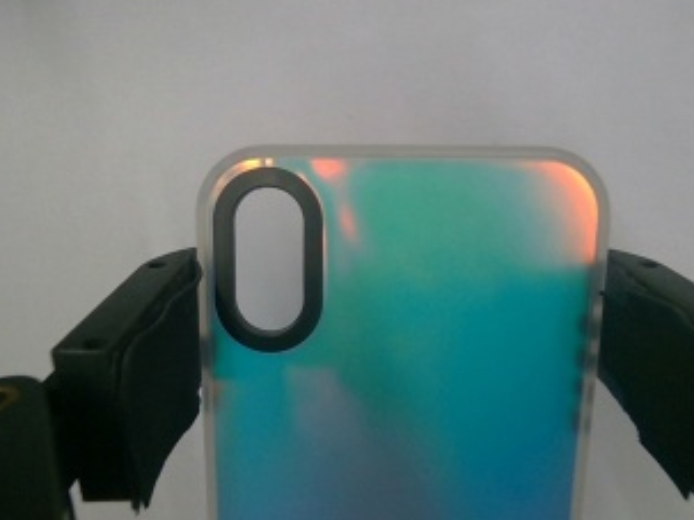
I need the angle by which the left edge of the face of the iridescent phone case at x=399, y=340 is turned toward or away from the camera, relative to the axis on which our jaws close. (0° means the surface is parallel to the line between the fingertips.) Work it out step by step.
Normal (right, down, forward): x=-0.01, y=0.13, z=-0.99
Line between the fingertips: x=1.00, y=0.01, z=0.00
Result: 0°
